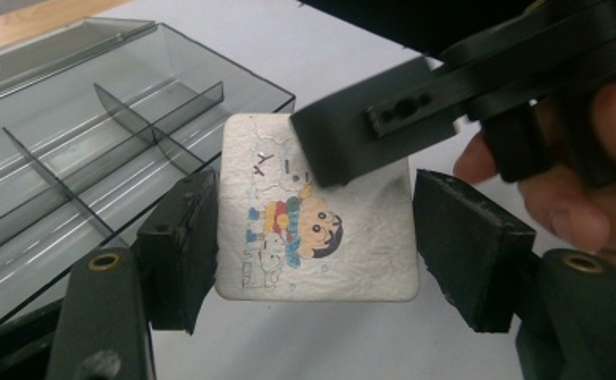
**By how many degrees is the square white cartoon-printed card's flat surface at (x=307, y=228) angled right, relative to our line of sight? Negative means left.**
3

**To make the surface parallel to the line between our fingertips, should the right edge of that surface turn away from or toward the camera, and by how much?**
turn it 1° away from the camera

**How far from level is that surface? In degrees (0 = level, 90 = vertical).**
22°

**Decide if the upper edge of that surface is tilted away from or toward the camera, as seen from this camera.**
away from the camera

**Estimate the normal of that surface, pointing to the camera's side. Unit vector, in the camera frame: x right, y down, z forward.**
x=0.05, y=-0.28, z=-0.96

